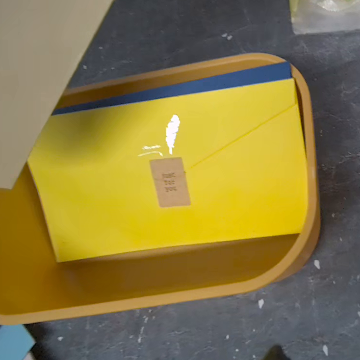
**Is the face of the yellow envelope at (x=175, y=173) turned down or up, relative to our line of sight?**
down

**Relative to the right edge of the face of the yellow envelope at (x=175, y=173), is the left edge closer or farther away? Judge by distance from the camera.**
farther away

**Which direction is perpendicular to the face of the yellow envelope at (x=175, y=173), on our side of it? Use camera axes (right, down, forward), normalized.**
x=-0.50, y=0.28, z=-0.82

